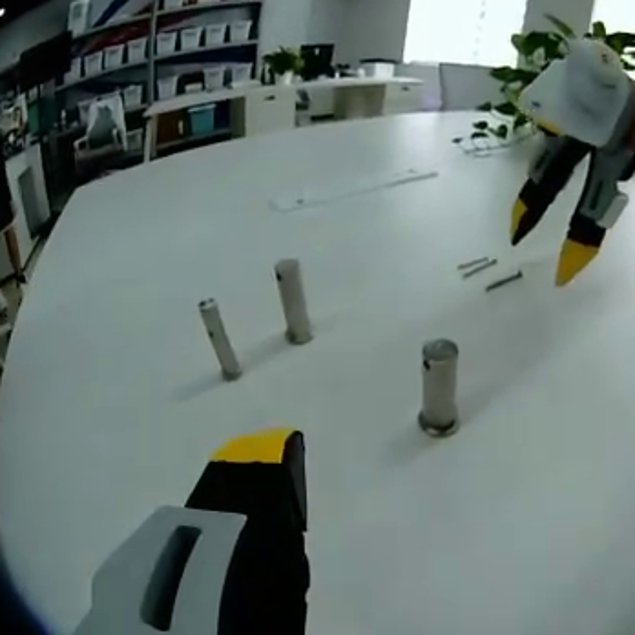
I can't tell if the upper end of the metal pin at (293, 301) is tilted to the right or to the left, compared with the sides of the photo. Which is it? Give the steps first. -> Ends: upper (285, 259); lower (302, 343)
Result: left
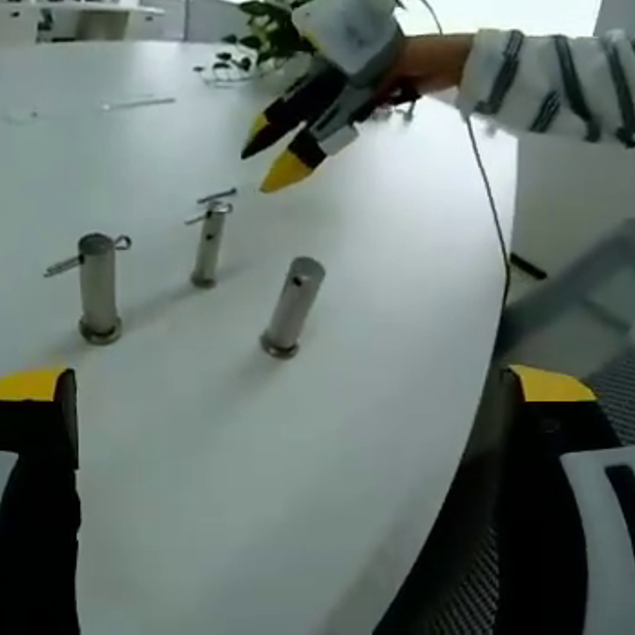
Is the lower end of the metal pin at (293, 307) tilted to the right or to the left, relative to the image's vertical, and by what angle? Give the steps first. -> Ends: lower (272, 356); upper (313, 259)
Result: left by 23 degrees
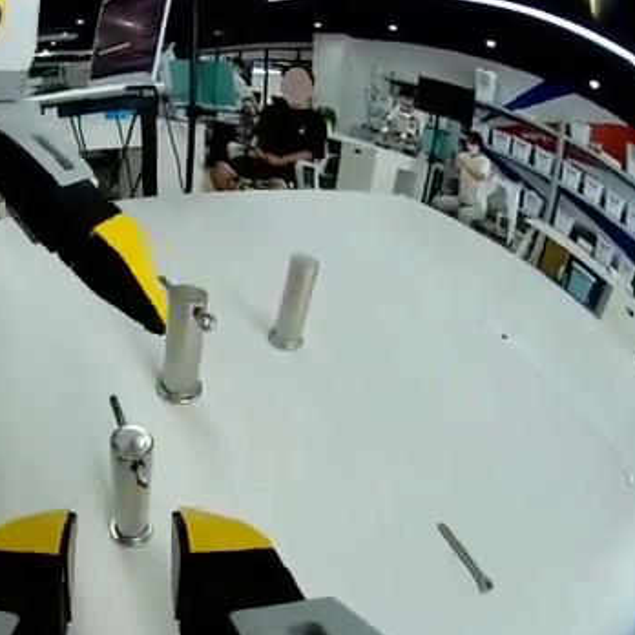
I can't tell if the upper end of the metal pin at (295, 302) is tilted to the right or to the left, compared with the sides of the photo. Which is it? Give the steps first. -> Ends: upper (306, 254); lower (283, 350)
Result: right
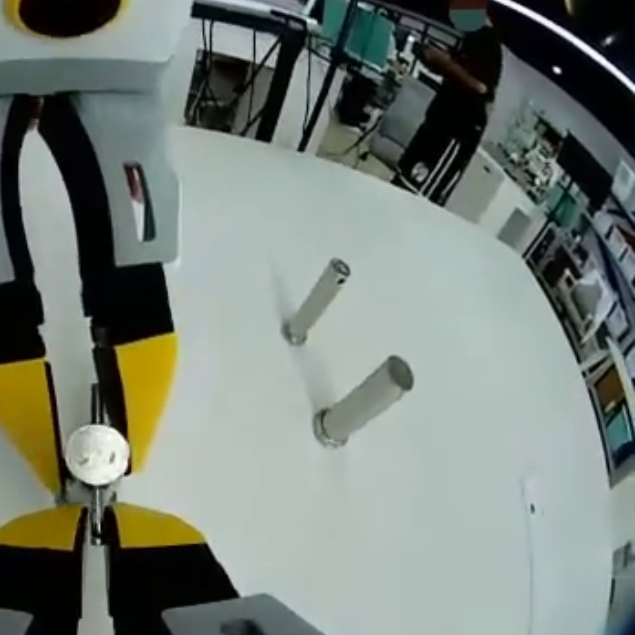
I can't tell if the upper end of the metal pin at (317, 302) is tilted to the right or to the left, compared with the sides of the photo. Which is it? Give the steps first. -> Ends: upper (344, 262); lower (288, 341)
Result: right
